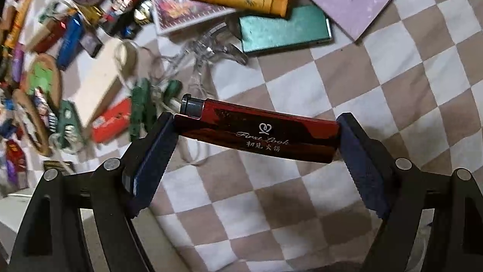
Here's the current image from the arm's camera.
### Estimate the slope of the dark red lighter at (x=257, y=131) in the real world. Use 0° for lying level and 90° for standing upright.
6 degrees

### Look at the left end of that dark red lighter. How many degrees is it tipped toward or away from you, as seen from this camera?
away by 3 degrees

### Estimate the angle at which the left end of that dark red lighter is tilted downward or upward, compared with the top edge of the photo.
up by 12 degrees

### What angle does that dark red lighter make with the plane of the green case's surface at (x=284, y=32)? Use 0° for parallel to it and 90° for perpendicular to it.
4 degrees

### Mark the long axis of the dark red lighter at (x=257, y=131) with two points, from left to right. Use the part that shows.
(x=175, y=110) and (x=340, y=145)

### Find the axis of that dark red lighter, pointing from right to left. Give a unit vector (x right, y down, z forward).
x=-0.97, y=-0.22, z=0.10

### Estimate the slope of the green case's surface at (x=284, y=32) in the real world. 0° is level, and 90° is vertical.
4 degrees

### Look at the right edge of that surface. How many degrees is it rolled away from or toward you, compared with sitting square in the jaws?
toward by 10 degrees

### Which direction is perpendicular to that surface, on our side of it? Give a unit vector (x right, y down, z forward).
x=-0.24, y=0.26, z=-0.94

